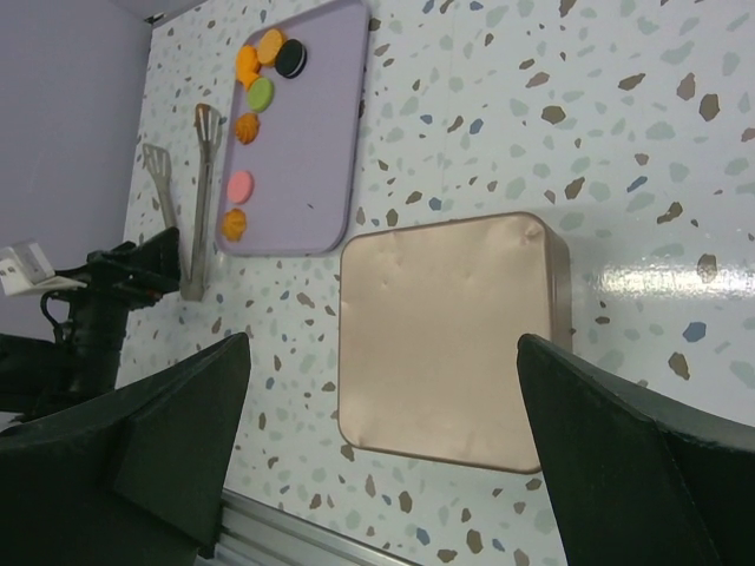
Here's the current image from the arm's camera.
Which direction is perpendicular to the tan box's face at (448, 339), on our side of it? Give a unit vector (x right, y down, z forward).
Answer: x=-0.56, y=-0.14, z=-0.82
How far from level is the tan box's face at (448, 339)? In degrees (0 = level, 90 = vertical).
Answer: 0 degrees
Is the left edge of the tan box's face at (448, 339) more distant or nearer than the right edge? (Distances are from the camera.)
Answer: more distant
